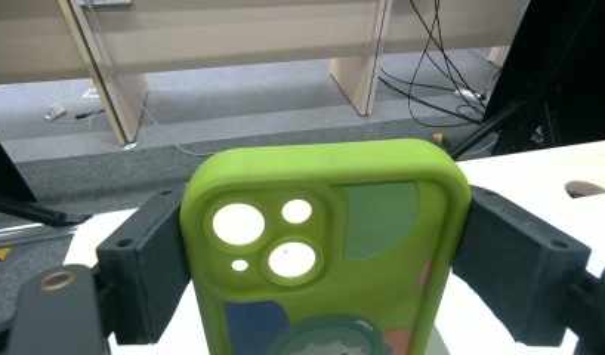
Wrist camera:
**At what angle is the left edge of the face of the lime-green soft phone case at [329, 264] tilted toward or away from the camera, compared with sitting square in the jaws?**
4° toward

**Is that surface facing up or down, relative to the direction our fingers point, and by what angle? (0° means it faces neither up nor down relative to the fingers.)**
6° down

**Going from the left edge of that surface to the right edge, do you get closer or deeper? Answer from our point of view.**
Deeper

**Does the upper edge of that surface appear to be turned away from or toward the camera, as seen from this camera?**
Toward

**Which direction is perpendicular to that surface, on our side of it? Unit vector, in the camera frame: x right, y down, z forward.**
x=0.10, y=0.40, z=-0.91

